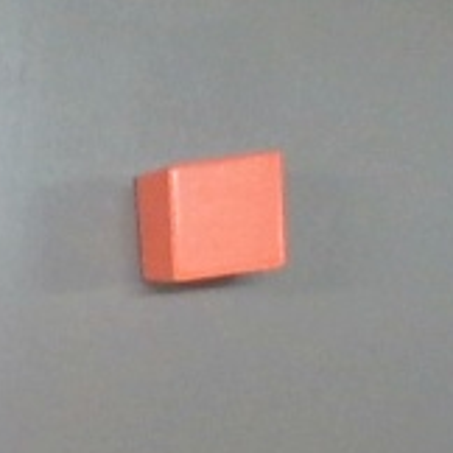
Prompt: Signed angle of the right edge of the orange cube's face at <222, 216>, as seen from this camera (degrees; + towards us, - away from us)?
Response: -19

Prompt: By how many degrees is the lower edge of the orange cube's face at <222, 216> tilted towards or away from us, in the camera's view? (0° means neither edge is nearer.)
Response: 0°

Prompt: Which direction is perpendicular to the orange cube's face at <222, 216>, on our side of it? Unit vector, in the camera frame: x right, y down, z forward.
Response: (0.33, 0.01, -0.94)

